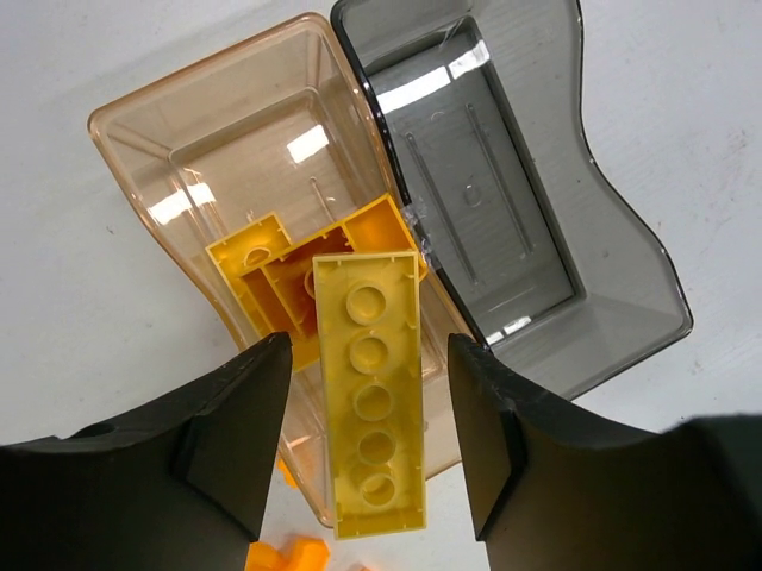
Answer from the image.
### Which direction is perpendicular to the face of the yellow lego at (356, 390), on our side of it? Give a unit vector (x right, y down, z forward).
(0.14, 0.18, -0.97)

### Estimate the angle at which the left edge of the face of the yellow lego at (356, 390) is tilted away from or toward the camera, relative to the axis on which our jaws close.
9 deg toward the camera.

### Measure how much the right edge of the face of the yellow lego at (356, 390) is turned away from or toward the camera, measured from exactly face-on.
6 deg away from the camera.

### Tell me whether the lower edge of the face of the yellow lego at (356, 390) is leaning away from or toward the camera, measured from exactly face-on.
Away from the camera.

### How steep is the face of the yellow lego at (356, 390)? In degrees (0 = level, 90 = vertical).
2 deg.

